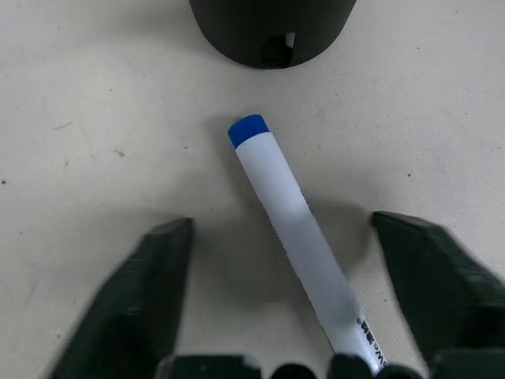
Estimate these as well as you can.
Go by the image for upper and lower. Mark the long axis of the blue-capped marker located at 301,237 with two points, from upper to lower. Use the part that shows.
243,118 and 367,376
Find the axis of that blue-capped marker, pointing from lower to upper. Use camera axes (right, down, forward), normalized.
x=-0.42, y=-0.90, z=0.15
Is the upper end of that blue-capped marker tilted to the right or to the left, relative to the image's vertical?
To the left.
